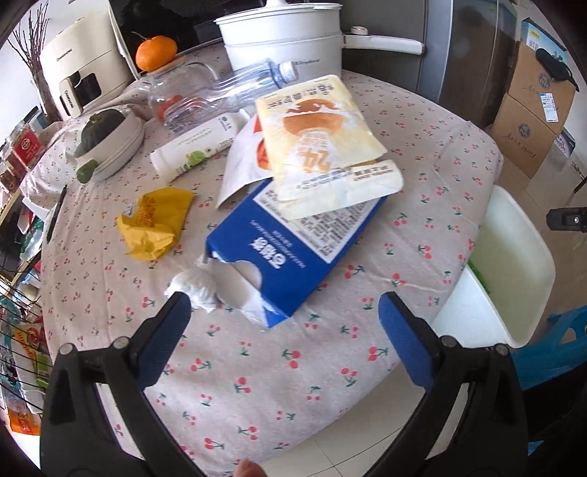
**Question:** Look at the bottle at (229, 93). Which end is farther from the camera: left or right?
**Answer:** the left end

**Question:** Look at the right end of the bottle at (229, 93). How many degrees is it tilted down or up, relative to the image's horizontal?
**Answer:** 25 degrees up

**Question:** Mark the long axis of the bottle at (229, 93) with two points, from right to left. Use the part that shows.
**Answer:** (295, 68) and (166, 128)

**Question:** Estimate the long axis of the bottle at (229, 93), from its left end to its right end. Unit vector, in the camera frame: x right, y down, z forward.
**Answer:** x=0.94, y=-0.17, z=-0.29

